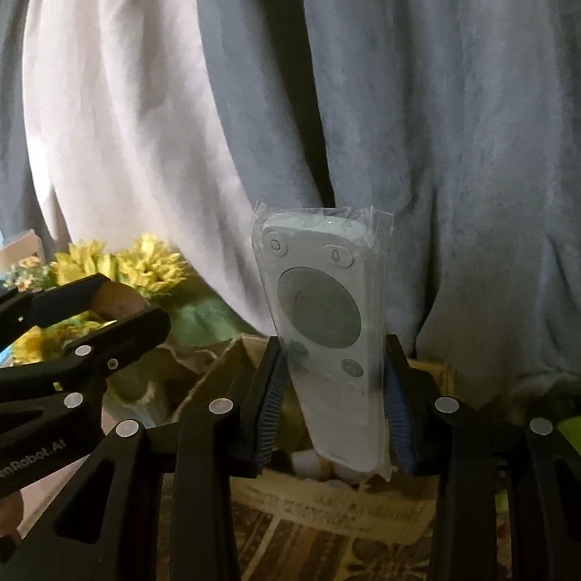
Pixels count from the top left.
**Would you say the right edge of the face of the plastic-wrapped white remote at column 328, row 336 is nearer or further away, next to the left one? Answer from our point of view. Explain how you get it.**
Normal (right, down, forward): (-0.47, 0.54, -0.70)
Result: nearer

